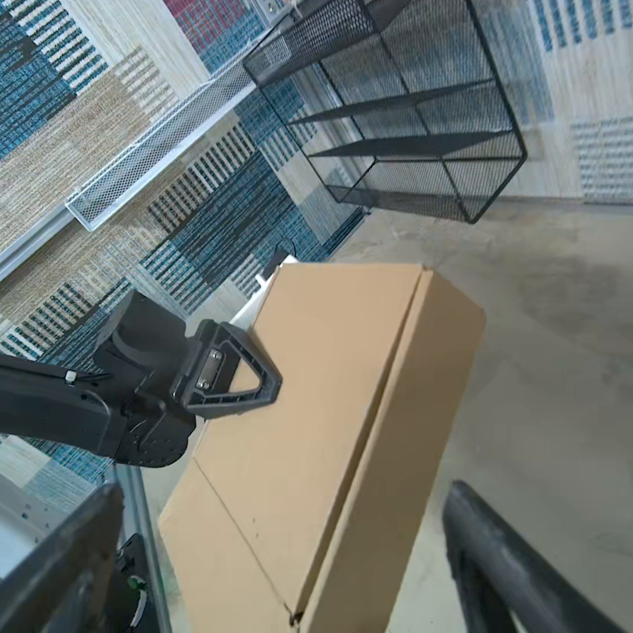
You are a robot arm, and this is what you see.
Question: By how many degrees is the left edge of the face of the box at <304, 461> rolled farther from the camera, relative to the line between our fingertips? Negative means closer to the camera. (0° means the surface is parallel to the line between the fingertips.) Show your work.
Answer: Normal (right, down, forward): (-0.73, -0.41, -0.55)
Line between the fingertips: (0.99, -0.01, 0.10)
Result: 51

